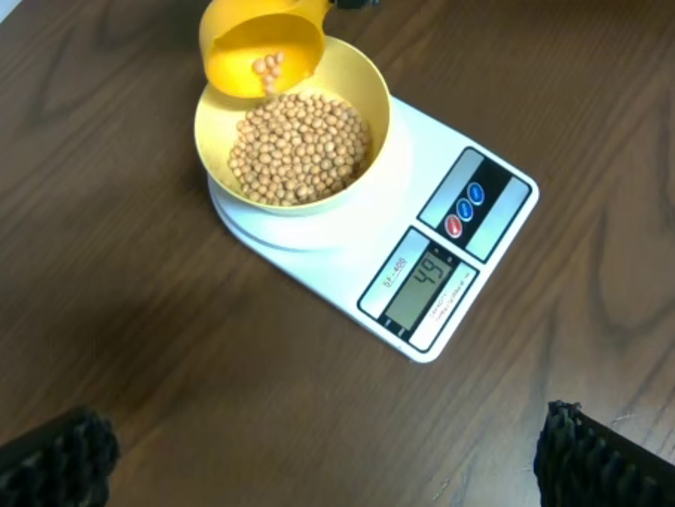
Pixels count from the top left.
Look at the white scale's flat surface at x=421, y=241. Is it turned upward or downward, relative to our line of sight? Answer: up
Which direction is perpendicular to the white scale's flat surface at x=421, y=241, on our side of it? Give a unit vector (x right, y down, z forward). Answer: x=0.02, y=-0.28, z=-0.96
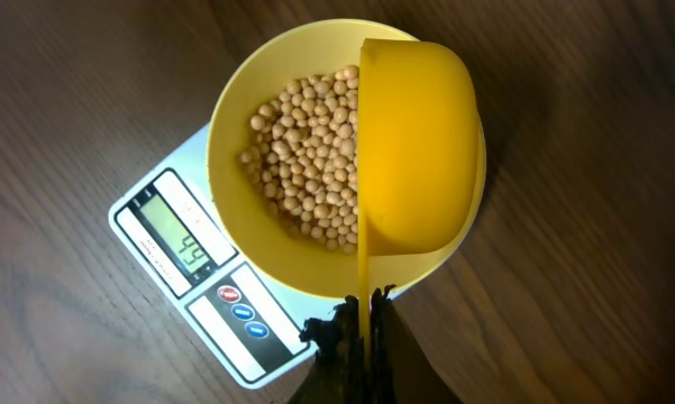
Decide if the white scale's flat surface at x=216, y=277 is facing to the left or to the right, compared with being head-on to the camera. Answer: left
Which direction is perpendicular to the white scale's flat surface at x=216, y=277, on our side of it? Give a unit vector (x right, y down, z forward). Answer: x=-0.16, y=0.18, z=-0.97
